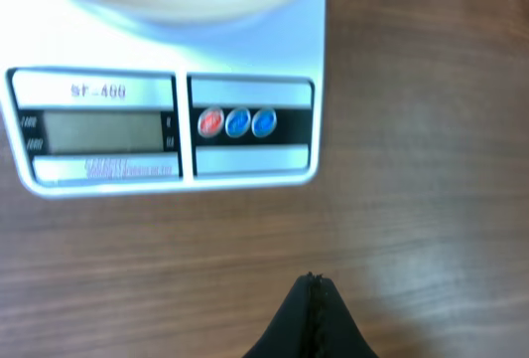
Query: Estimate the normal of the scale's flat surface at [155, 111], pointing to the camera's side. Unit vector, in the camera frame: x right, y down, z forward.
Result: [0.17, 0.31, -0.93]
